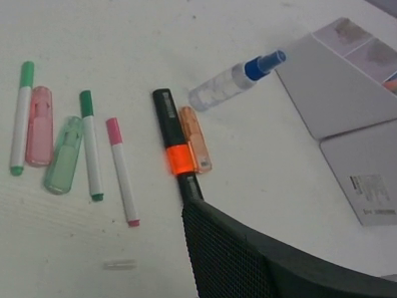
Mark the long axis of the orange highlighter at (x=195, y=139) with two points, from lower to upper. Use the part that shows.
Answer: (x=206, y=172) and (x=184, y=106)
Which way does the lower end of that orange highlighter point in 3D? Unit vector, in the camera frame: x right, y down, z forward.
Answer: x=0.30, y=0.94, z=-0.17
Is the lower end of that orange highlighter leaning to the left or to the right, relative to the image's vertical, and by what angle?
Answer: 18 degrees right.
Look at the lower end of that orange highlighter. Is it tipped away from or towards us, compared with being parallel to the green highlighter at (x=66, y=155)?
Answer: Away.
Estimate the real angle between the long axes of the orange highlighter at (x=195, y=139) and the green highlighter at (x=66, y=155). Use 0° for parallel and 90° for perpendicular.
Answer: 29 degrees.
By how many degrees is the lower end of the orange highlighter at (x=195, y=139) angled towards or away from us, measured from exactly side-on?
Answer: 11 degrees towards.
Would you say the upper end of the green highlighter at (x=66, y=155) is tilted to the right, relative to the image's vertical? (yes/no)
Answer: Yes.
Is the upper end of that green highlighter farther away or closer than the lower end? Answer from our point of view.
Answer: Farther away.
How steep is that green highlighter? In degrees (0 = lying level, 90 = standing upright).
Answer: 3 degrees.
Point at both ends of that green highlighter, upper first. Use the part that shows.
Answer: (x=76, y=116) and (x=55, y=193)
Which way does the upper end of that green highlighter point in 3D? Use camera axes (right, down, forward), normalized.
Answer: x=0.11, y=-0.88, z=0.46
